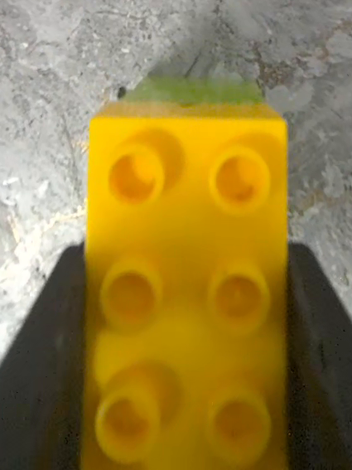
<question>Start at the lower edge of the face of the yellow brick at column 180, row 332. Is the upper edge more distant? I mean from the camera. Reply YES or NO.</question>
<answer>NO</answer>
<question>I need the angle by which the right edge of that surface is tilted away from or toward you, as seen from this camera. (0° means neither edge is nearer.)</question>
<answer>away by 2°</answer>
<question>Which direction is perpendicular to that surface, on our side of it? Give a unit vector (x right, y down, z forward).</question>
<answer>x=0.02, y=0.17, z=-0.98</answer>
